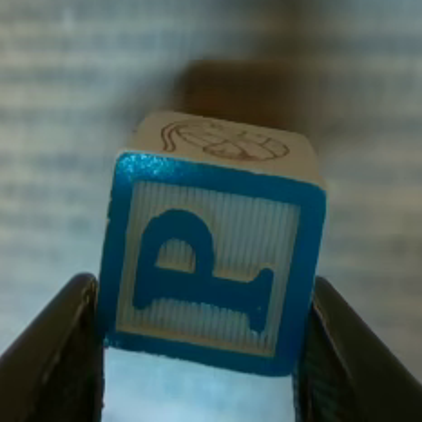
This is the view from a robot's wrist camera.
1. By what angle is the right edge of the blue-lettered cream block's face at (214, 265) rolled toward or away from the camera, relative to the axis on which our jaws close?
4° toward
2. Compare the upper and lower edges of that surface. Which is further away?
lower
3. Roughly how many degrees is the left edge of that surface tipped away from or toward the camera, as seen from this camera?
3° away
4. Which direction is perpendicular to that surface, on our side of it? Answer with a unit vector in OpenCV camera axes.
(-0.06, 0.29, -0.95)
